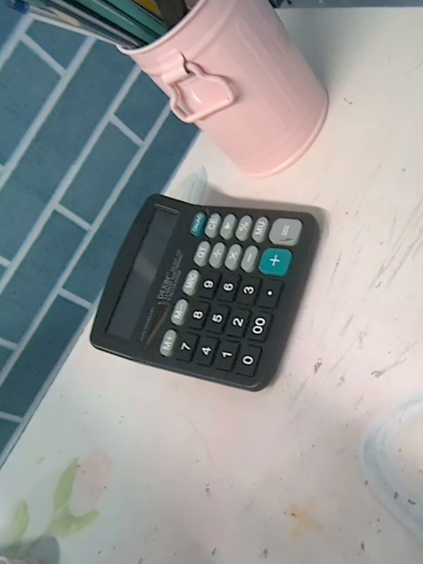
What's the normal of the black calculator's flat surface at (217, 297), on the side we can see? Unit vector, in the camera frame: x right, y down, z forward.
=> x=-0.54, y=-0.43, z=-0.72
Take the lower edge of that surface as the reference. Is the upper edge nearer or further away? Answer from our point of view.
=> further away
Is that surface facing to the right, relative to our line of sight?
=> nope
